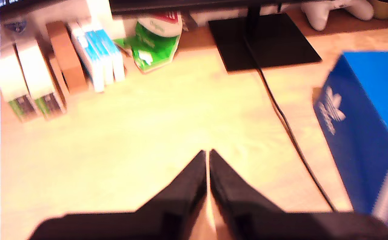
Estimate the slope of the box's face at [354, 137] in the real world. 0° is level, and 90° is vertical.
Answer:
89°
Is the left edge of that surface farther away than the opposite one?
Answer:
Yep
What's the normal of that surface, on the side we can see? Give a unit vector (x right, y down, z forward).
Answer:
(-1.00, -0.02, 0.00)
